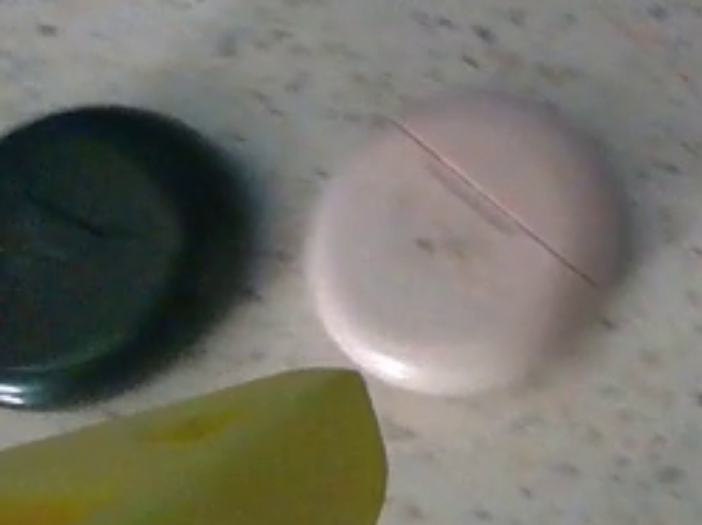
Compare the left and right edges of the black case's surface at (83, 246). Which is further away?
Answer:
Left.
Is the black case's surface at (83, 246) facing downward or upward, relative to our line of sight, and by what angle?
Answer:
12 degrees up.
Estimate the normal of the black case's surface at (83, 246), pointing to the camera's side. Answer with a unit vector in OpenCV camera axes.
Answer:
x=-0.30, y=-0.16, z=-0.94
